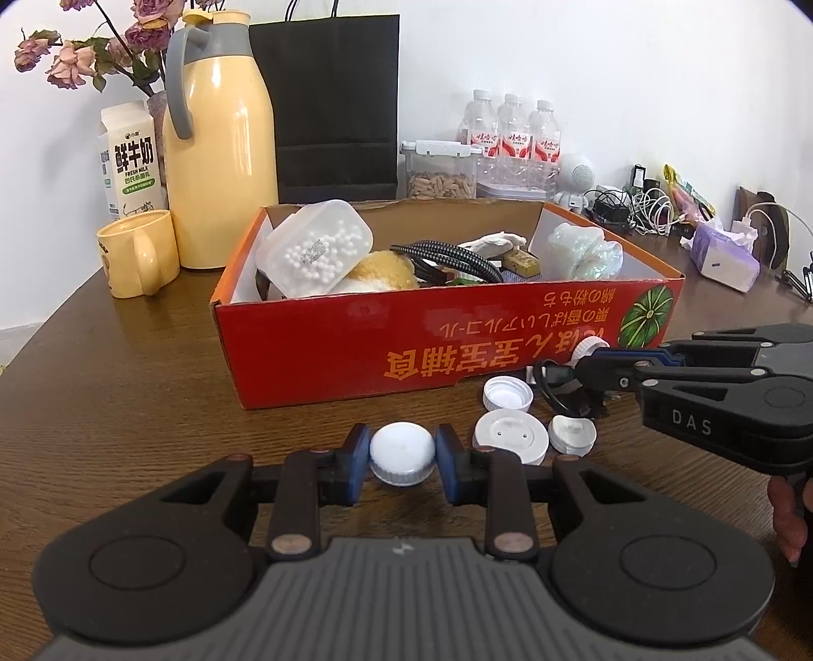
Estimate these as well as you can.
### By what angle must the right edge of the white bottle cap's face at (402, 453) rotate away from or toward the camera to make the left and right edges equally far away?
turn it 2 degrees away from the camera

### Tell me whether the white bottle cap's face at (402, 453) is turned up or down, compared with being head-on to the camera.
up

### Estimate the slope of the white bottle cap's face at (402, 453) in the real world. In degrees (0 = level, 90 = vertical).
8 degrees

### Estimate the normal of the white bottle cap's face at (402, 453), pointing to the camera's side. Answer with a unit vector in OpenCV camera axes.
[-0.03, -0.78, -0.63]

